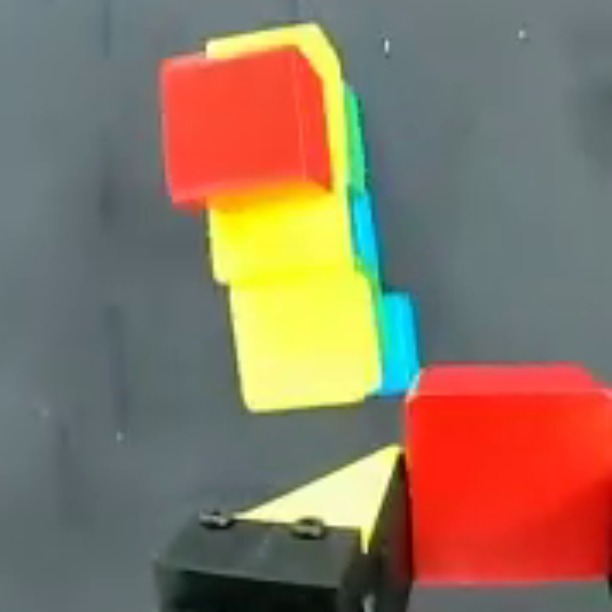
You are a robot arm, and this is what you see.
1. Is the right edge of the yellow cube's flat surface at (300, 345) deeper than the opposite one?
No
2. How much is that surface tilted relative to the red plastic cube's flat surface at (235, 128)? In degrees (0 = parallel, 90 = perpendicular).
2 degrees
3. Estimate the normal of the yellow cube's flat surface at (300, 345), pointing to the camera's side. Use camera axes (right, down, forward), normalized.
[-0.23, -0.01, -0.97]
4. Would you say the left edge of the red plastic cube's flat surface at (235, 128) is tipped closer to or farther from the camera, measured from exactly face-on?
Farther
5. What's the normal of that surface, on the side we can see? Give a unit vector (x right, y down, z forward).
[-0.24, 0.02, -0.97]
